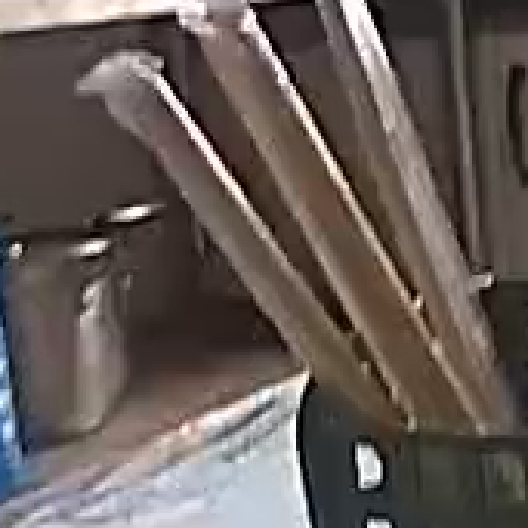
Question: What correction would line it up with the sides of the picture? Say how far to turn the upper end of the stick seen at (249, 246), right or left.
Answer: Turn it right by 37°

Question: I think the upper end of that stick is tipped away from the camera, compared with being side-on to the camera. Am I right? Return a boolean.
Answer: False

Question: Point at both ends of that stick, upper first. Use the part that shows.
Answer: (108, 53) and (396, 436)

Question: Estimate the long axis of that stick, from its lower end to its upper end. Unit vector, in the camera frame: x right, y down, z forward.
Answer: [-0.58, -0.73, -0.37]

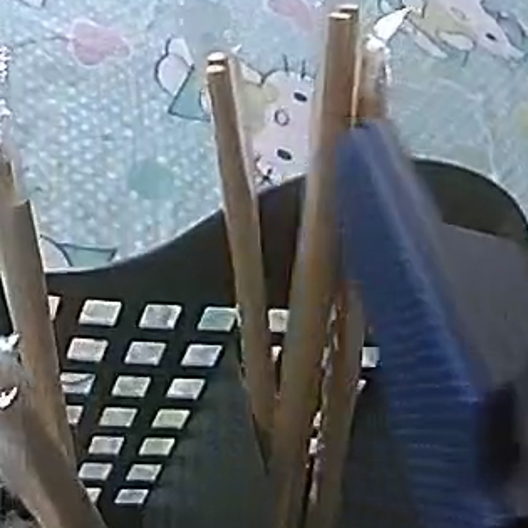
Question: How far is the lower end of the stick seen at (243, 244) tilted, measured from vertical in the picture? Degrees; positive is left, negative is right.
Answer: -7

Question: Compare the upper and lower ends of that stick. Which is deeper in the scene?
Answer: The lower end

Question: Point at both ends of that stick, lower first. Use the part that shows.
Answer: (265, 434) and (219, 52)

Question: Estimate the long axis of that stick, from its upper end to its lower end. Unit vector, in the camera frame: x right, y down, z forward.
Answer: [0.10, 0.82, 0.57]

